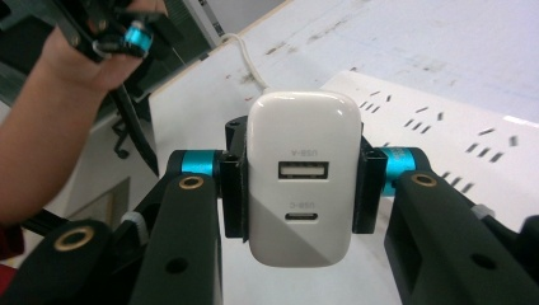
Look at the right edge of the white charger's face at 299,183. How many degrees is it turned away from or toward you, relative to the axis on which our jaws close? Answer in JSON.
{"direction": "toward", "degrees": 3}
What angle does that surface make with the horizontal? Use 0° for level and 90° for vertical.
58 degrees
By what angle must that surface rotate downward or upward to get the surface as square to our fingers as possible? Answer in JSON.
{"turn": "down", "degrees": 6}
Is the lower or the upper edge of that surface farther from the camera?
lower
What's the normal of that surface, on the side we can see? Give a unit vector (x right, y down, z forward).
x=-0.04, y=0.20, z=-0.98
